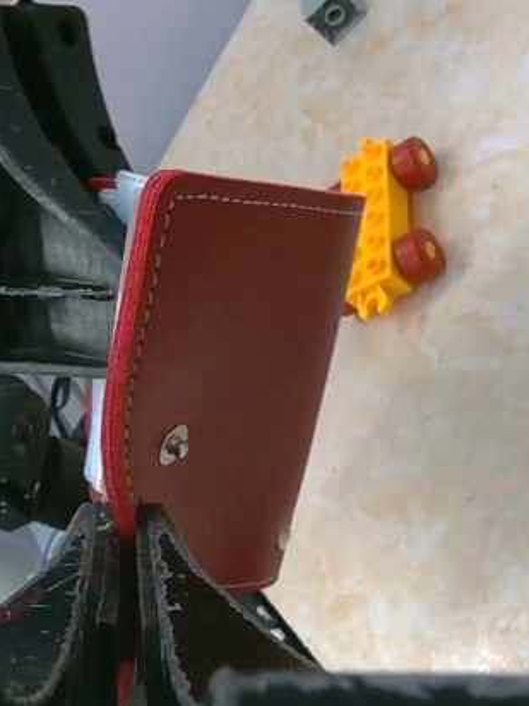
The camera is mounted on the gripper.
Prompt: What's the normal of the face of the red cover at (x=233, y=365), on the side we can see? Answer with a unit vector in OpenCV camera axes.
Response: x=0.68, y=0.26, z=-0.69

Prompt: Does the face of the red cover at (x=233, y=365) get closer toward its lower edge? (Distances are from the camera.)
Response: No

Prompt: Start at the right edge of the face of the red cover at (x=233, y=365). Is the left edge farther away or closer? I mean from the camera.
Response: Closer

